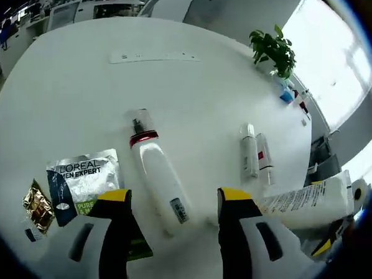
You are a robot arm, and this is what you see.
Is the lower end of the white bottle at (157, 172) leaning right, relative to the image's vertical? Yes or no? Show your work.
Ends: lower (184, 231); upper (136, 110)
Result: Yes.

